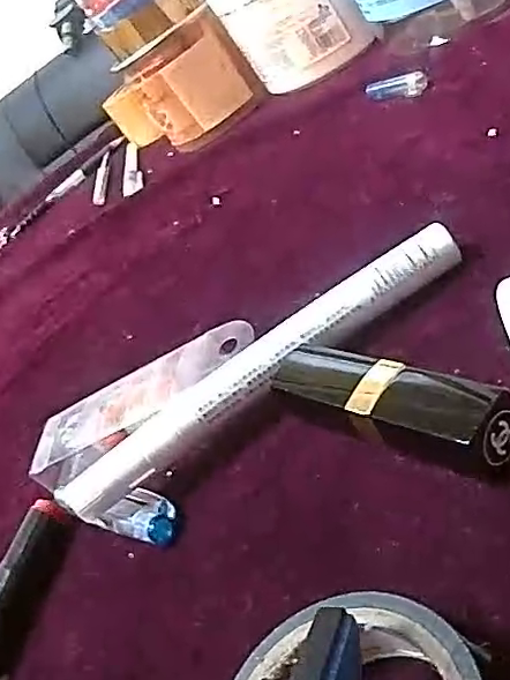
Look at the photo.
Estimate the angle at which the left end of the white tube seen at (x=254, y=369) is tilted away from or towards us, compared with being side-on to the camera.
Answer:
Away by 7°
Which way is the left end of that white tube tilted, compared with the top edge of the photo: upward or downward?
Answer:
Down
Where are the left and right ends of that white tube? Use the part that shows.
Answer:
(x=67, y=513) and (x=451, y=236)
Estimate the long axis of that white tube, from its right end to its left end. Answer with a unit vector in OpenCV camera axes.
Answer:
(-0.81, 0.57, 0.08)
